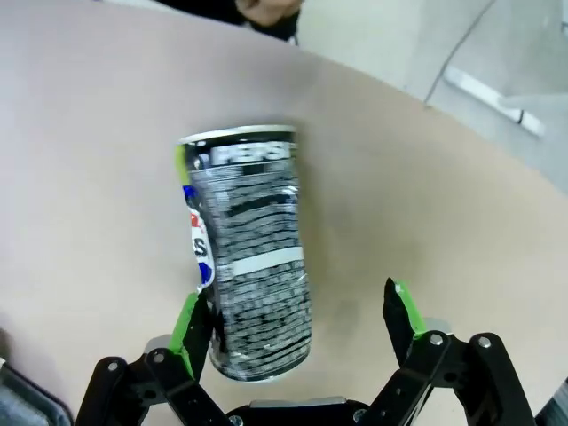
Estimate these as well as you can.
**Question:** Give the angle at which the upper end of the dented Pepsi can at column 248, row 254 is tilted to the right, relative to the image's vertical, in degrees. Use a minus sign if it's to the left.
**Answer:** -10

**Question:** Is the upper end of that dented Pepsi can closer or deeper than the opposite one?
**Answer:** closer

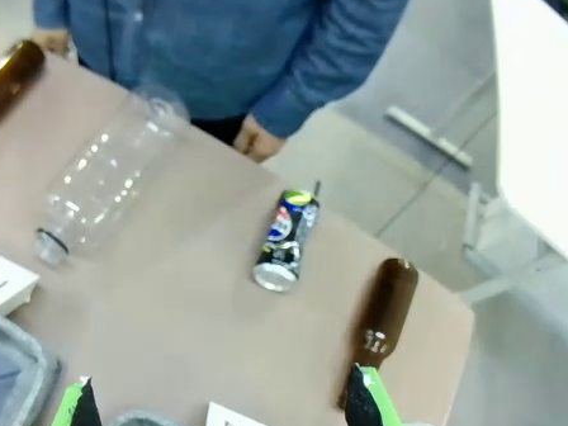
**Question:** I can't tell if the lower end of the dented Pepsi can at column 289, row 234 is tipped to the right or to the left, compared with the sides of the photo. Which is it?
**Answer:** to the left

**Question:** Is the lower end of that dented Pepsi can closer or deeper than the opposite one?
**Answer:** closer

